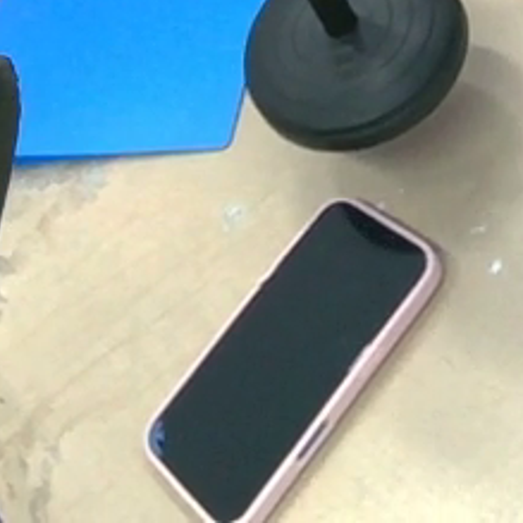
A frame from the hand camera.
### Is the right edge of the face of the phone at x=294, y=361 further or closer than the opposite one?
Closer

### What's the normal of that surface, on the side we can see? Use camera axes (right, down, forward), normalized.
(-0.45, -0.45, -0.77)

